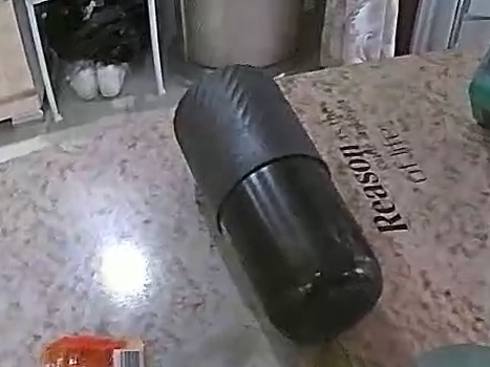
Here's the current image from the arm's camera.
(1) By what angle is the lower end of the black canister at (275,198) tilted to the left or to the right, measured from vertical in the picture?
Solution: right by 28°
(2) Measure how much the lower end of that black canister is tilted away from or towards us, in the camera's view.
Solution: towards by 35°
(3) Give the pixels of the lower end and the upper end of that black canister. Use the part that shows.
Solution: (348,329) and (207,66)
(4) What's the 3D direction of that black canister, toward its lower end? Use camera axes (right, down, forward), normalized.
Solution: x=0.38, y=0.72, z=-0.58
